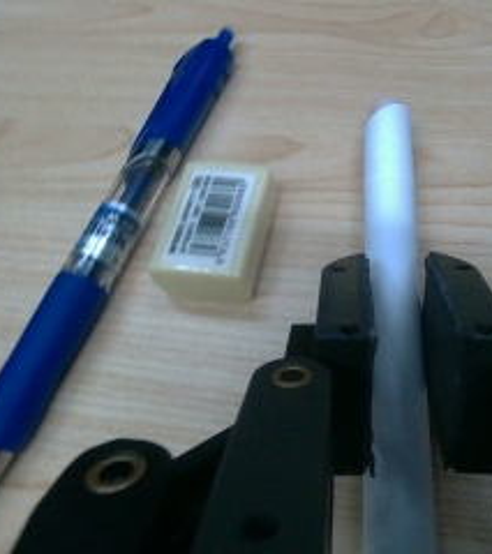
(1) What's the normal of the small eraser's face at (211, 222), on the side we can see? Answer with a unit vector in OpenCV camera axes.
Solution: x=-0.22, y=-0.48, z=-0.85
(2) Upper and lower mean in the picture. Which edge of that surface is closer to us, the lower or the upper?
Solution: lower
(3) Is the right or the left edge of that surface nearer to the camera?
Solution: right
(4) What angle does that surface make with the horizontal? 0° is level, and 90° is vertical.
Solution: 1°
